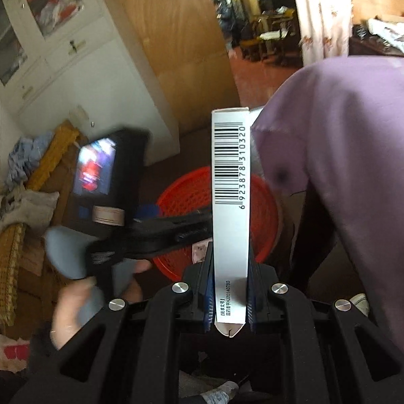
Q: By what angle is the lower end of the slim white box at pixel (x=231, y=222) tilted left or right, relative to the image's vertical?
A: 0°
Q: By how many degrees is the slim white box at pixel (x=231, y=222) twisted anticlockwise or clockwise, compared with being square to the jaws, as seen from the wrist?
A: 0°
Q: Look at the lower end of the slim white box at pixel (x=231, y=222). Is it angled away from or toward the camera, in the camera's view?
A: Away
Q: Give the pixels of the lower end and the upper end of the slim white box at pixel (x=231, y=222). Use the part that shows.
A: (x=231, y=336) and (x=230, y=107)
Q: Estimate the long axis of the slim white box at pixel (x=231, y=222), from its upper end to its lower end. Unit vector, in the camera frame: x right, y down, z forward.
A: (0.02, 0.99, 0.17)
